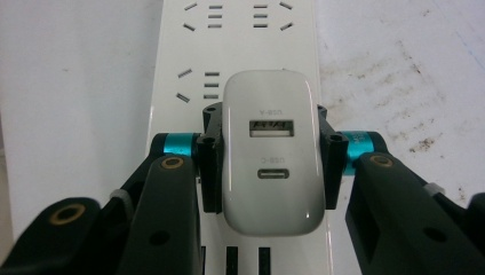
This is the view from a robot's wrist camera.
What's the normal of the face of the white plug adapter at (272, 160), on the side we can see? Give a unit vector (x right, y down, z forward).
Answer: (-0.04, -0.29, -0.96)
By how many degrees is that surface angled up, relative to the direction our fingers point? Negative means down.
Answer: 35
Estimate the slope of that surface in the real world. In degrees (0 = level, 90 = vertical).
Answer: 2 deg
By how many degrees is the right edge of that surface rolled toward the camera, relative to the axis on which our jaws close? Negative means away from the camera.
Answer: 3
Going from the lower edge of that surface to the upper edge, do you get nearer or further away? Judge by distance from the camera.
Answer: further away
